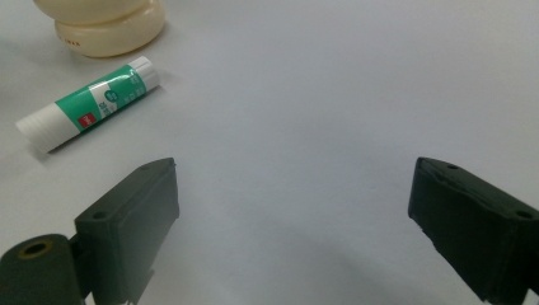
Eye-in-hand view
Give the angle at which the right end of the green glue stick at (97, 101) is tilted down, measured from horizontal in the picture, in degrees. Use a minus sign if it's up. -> -30
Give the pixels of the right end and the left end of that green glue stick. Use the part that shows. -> (154, 67) and (29, 140)
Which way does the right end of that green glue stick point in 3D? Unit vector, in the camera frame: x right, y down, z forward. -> [0.65, -0.62, 0.44]
